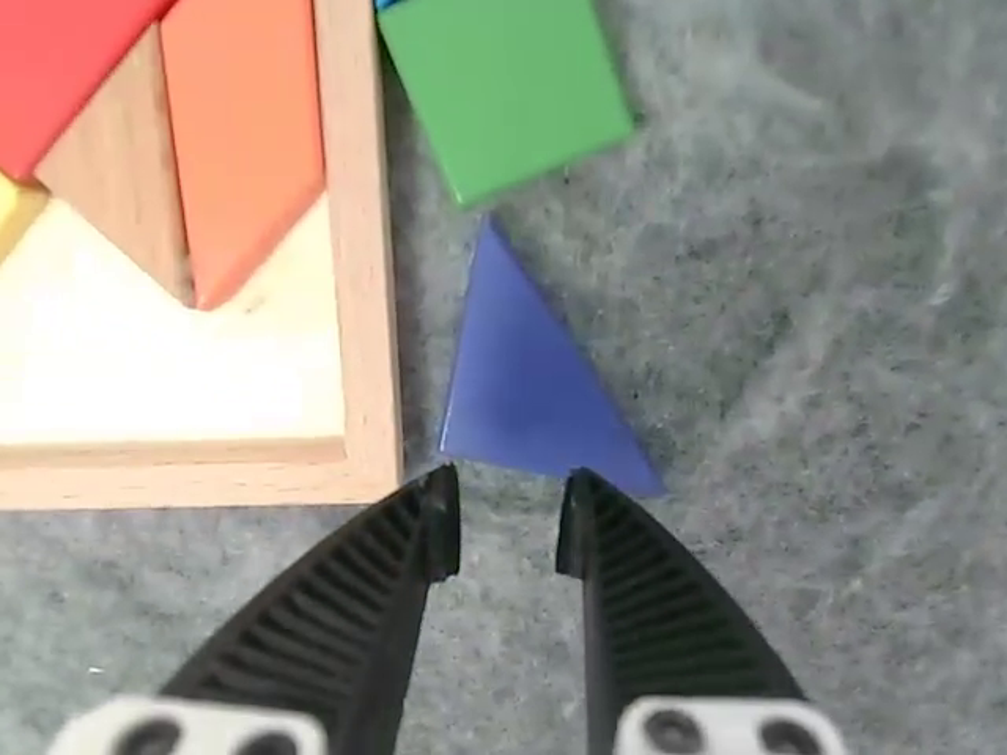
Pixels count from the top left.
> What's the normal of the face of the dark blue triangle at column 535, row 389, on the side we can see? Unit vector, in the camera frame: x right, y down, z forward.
x=-0.02, y=0.30, z=-0.95
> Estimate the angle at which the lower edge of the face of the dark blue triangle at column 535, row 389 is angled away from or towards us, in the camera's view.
Away by 18 degrees
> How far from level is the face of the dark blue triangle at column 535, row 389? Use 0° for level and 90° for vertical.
2 degrees
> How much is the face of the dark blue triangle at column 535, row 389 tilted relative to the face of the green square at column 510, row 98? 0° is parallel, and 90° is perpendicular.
3 degrees
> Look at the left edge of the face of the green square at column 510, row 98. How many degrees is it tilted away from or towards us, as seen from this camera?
0 degrees
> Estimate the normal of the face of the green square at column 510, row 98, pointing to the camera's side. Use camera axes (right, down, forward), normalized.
x=-0.02, y=0.25, z=-0.97
